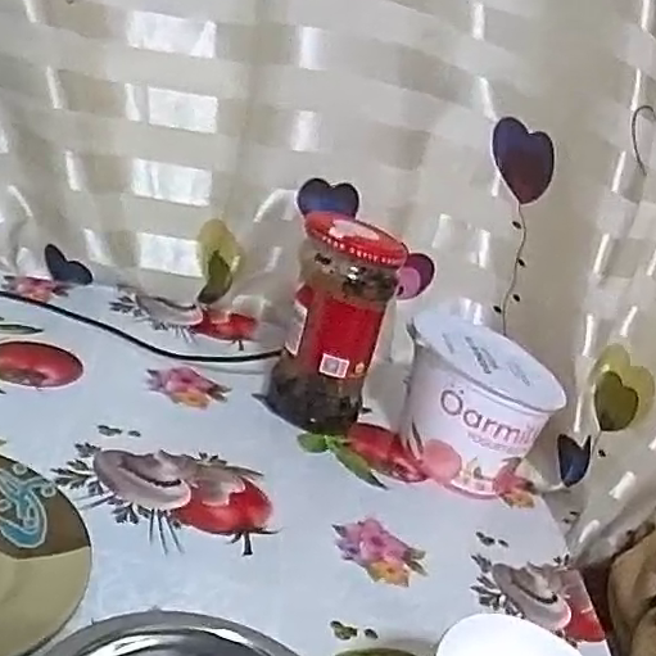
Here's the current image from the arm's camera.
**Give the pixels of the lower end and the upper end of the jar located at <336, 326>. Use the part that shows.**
<303, 429> and <365, 223>

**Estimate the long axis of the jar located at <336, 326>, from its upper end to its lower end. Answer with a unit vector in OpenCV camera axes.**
x=-0.31, y=0.89, z=0.35

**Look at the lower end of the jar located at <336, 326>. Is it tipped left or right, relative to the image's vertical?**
left

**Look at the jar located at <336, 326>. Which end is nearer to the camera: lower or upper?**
upper

